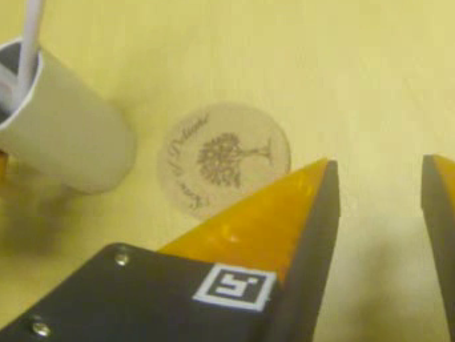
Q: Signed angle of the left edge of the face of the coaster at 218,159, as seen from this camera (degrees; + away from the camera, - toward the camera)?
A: 26
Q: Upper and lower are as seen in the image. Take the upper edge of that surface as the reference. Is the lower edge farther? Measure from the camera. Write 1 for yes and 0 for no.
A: 0
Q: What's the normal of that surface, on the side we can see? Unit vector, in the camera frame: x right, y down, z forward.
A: [-0.40, -0.32, -0.86]
